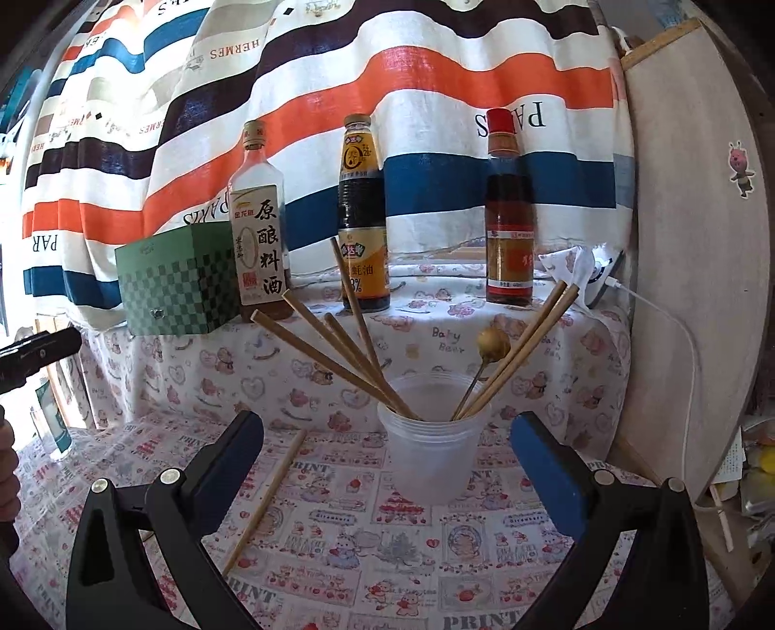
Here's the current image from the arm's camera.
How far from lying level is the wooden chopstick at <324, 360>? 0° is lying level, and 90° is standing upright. 43°
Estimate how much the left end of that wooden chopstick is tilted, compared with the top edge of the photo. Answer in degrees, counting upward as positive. 33
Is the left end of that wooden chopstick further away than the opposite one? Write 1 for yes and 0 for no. 0
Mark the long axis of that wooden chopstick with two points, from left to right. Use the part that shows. <253, 313> and <397, 405>
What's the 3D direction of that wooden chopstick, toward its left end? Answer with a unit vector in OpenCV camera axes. x=-0.64, y=-0.55, z=-0.53
